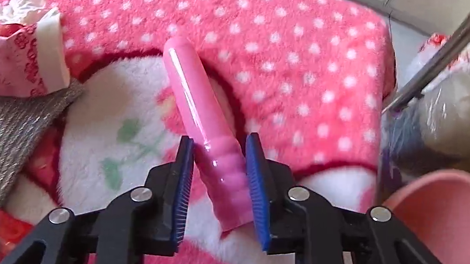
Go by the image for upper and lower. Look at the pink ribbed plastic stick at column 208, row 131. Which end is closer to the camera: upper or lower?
the lower end

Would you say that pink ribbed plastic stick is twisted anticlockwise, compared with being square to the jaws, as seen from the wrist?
yes

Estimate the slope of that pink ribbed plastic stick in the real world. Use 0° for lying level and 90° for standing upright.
1 degree

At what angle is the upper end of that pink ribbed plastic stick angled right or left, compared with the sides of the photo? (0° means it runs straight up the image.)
left by 20 degrees

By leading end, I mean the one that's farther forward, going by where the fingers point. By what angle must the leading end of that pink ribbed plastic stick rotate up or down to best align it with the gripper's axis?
turn it down by 44 degrees

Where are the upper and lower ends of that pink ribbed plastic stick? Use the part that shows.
column 175, row 37 and column 243, row 225

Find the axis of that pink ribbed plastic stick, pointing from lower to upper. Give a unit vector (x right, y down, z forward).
(-0.36, -0.89, 0.28)

